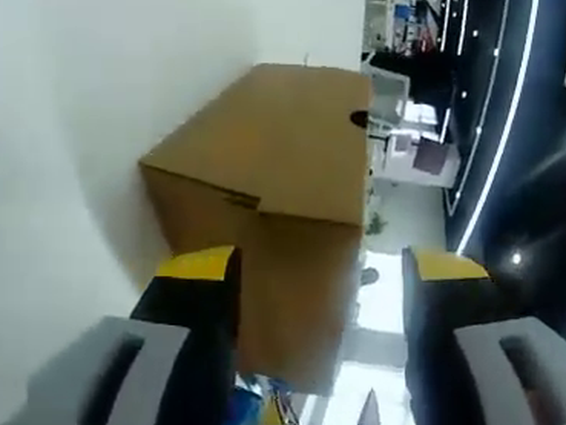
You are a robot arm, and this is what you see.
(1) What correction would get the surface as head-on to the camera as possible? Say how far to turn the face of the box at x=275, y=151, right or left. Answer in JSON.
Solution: {"turn": "right", "degrees": 8}
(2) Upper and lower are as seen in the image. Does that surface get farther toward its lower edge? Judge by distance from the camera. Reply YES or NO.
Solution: NO
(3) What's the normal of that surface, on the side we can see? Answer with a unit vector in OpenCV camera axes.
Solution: x=-0.07, y=-0.70, z=-0.71
